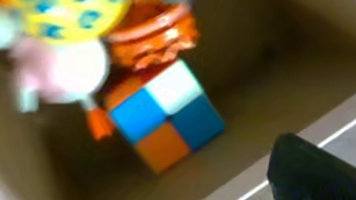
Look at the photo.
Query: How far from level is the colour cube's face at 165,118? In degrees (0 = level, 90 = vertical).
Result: 1°
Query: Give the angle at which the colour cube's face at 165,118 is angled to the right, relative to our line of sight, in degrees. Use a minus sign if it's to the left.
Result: 11
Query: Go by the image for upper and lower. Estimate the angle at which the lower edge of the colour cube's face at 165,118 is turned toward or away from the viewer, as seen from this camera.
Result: 23° away from the viewer
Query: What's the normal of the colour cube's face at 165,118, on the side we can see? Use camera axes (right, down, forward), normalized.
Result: (0.20, 0.34, -0.92)
